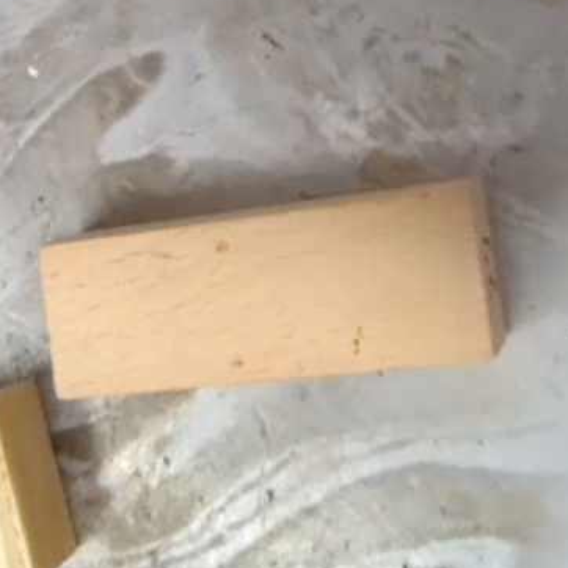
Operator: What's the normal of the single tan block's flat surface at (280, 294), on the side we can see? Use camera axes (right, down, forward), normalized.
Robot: (-0.33, 0.20, -0.92)
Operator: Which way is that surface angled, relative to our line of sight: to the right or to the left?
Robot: Left
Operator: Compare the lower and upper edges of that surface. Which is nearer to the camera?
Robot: Upper
